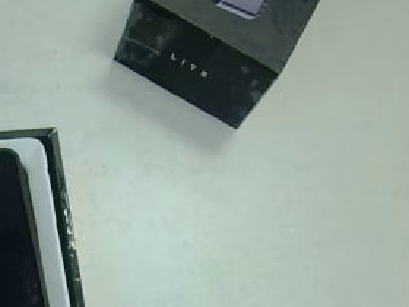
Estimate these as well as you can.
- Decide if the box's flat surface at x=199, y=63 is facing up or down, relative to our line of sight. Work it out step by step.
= Normal (right, down, forward): x=-0.31, y=0.59, z=-0.75
Result: Down
